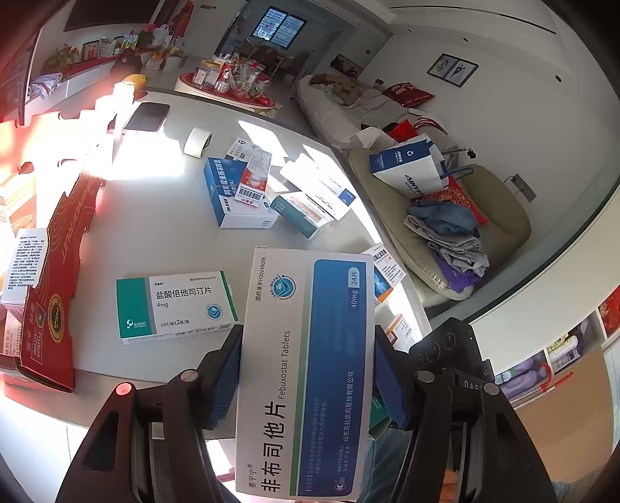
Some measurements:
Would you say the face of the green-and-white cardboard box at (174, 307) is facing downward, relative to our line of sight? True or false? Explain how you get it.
Normal (right, down, forward): (0.51, -0.59, -0.63)
Result: false
